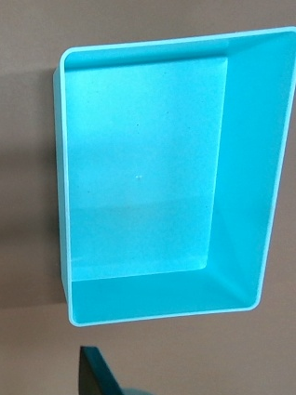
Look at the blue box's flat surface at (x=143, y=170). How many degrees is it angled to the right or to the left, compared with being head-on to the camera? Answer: to the right by 23 deg
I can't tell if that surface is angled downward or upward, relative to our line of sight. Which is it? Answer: downward
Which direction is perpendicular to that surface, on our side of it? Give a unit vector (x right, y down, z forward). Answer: [0.38, 0.24, -0.89]
